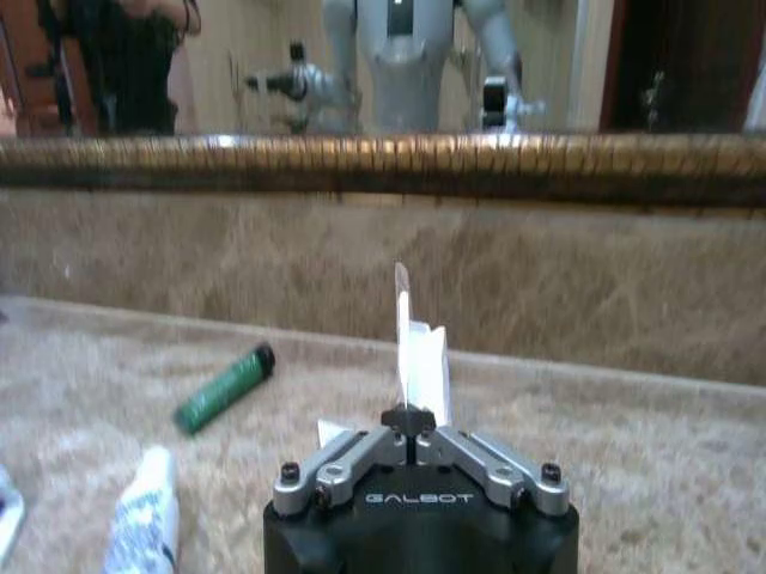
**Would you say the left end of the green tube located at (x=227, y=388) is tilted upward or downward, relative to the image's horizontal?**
Down.

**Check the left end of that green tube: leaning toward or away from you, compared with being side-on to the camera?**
Toward.

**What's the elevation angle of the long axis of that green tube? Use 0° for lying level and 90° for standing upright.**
65 degrees.

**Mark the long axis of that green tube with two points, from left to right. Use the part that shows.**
(x=177, y=425) and (x=273, y=354)

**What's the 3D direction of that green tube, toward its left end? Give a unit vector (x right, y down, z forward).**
[-0.63, 0.36, -0.68]

